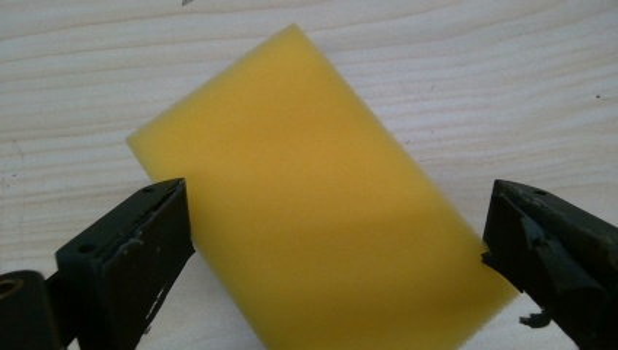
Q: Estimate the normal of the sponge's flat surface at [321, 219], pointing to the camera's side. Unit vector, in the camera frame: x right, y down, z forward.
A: x=-0.02, y=-0.19, z=-0.98
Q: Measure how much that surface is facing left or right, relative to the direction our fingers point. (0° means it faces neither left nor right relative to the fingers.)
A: 1° left.
